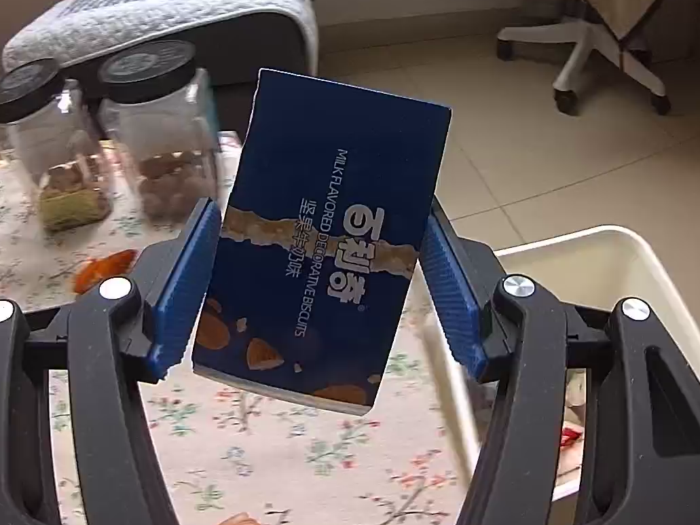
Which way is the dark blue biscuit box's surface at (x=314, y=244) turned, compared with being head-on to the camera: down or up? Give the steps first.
Normal (right, down, forward): [0.02, 0.20, -0.98]
Result: down
